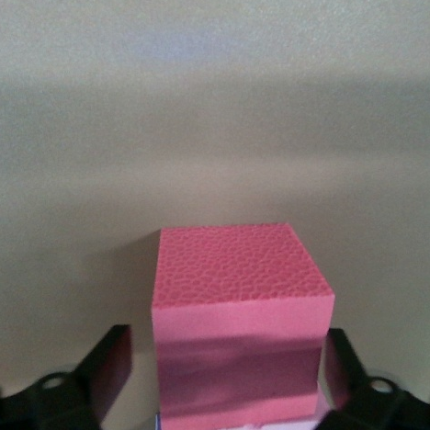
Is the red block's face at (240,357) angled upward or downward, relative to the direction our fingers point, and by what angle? 18 degrees down
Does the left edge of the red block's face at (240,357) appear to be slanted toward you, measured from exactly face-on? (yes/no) yes
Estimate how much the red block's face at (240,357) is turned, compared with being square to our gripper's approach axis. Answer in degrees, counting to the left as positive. -12
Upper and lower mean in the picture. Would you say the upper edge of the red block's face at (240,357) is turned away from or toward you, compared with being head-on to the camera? toward
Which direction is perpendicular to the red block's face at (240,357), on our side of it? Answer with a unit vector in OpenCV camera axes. x=0.10, y=0.39, z=-0.92
